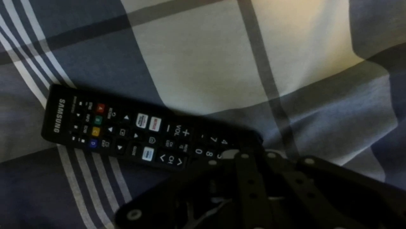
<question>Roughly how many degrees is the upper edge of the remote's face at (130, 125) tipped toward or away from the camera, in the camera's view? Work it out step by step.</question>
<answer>Normal (right, down, forward): [0.02, 0.11, -0.99]
Result: toward by 9°</answer>
